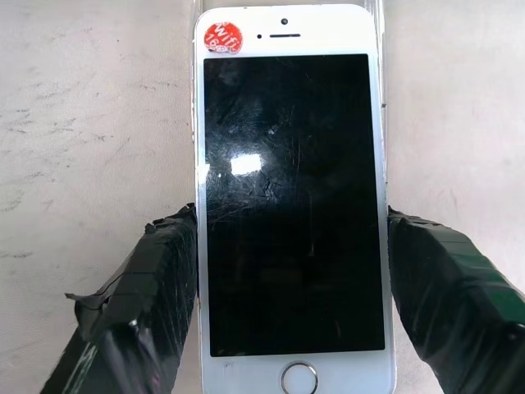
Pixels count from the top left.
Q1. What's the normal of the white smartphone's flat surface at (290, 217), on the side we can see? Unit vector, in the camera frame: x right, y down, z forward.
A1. [0.01, -0.09, -1.00]

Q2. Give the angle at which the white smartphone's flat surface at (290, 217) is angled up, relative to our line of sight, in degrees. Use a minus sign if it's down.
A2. 2

